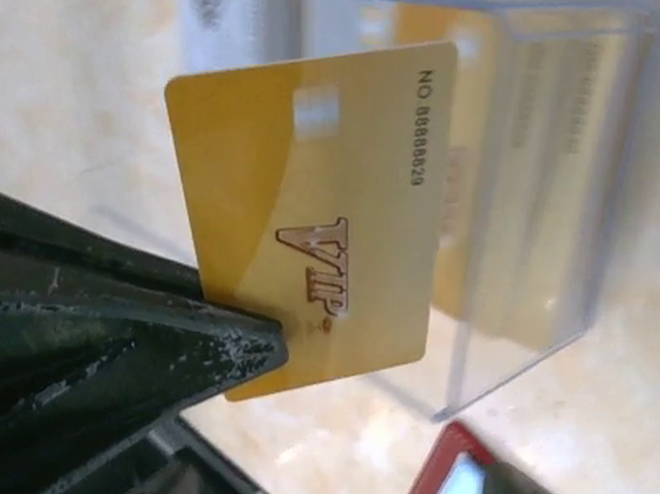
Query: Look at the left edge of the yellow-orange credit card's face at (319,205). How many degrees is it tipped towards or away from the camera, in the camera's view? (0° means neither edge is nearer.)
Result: 13° towards
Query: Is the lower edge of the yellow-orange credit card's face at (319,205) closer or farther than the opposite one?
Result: farther
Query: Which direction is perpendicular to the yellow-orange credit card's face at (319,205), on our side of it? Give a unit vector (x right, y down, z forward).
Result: [0.21, 0.46, -0.86]
